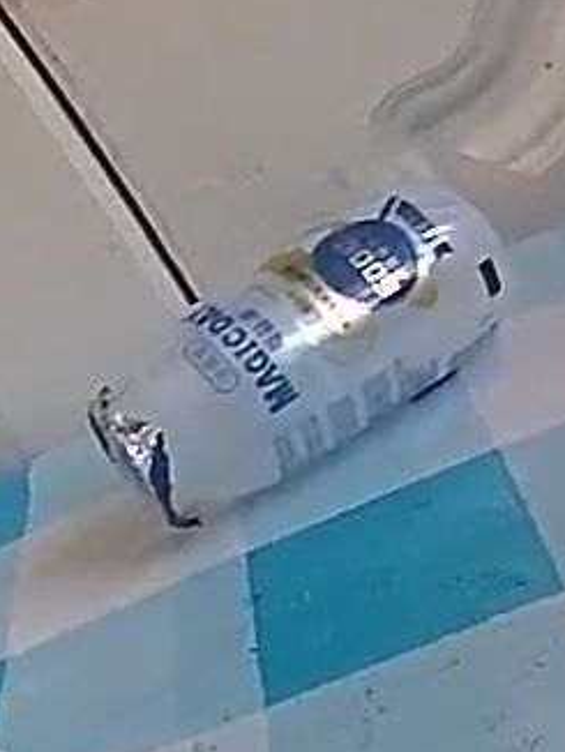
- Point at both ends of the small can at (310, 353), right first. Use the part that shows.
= (491, 228) and (130, 482)
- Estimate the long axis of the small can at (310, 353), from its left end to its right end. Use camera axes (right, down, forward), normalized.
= x=0.78, y=-0.57, z=0.27
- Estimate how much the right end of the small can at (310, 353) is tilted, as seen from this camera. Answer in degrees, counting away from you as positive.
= 18
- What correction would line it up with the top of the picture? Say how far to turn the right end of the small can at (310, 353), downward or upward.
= turn it down by 35°
